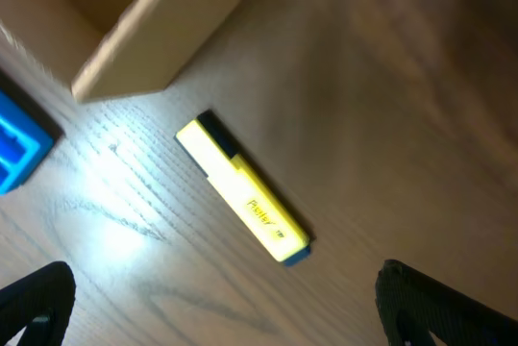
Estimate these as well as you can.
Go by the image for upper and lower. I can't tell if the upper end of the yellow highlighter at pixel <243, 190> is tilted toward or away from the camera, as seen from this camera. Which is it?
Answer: toward
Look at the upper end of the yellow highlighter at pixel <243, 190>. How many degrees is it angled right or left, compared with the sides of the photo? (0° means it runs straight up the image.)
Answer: 38° left
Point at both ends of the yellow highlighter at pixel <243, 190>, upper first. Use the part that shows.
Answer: <190, 122> and <299, 262>
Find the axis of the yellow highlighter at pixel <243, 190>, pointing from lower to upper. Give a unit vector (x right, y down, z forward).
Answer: (-0.59, -0.78, -0.22)
